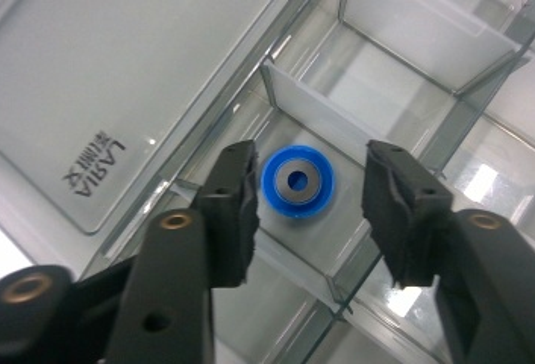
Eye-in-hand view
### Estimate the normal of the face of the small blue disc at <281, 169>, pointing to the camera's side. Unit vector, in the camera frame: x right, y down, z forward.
(-0.12, 0.00, -0.99)

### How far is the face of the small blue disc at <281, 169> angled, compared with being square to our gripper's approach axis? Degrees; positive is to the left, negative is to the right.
3

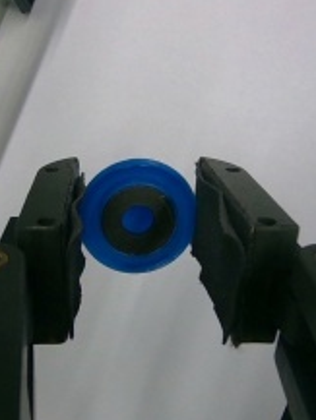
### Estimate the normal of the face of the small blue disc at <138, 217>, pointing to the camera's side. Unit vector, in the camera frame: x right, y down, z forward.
(0.16, 0.17, -0.97)

